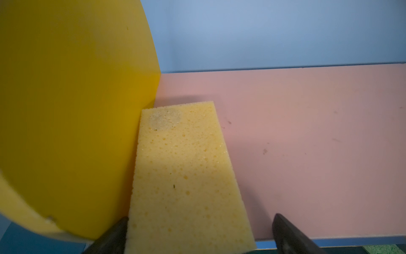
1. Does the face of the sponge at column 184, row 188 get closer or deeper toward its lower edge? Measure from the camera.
closer
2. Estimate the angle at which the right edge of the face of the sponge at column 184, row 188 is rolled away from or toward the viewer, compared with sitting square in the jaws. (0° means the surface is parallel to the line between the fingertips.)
2 degrees toward the viewer
